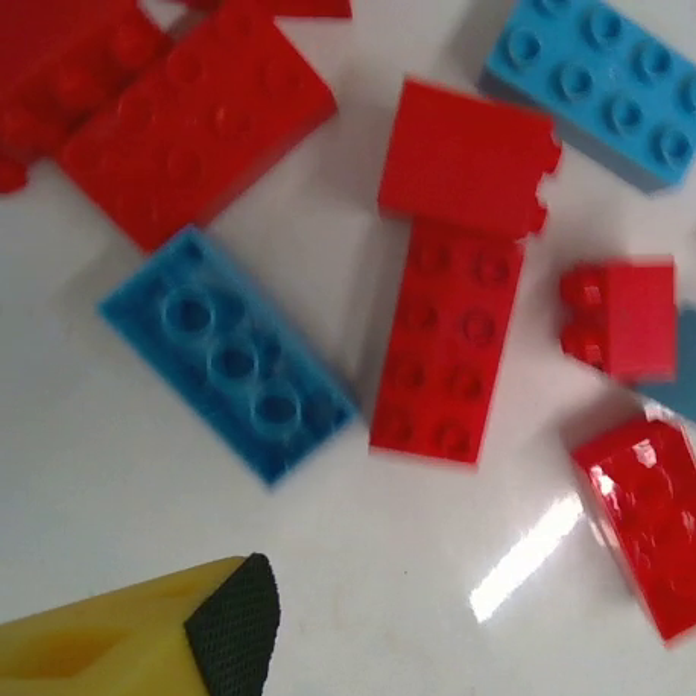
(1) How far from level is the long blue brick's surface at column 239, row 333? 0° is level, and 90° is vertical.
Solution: 1 deg.
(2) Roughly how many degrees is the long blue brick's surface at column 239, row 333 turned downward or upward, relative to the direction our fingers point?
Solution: 16 deg upward.
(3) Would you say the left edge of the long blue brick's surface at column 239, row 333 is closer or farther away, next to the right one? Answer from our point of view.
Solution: Farther away.
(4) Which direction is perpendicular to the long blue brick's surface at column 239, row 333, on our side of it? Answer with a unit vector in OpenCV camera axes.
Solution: x=-0.09, y=0.13, z=-0.99
